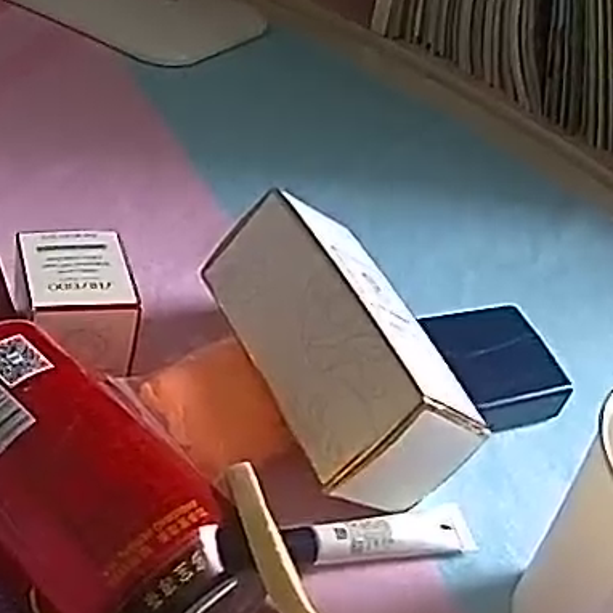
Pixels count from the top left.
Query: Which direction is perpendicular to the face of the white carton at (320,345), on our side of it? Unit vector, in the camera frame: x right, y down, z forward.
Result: x=-0.60, y=-0.29, z=-0.75
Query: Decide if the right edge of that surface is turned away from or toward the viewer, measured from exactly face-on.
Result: toward the viewer
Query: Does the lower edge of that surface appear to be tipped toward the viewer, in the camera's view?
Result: yes
